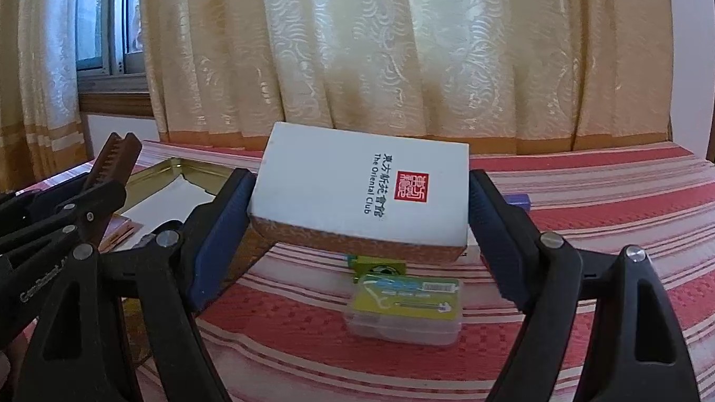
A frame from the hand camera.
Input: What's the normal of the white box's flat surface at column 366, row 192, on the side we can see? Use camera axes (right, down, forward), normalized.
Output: (0.00, -0.35, -0.94)
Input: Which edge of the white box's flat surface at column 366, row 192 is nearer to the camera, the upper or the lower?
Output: the lower edge
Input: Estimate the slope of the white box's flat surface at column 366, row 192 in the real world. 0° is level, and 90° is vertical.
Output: 41 degrees
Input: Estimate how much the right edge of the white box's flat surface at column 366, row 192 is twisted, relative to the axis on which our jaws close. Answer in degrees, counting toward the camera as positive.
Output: 0
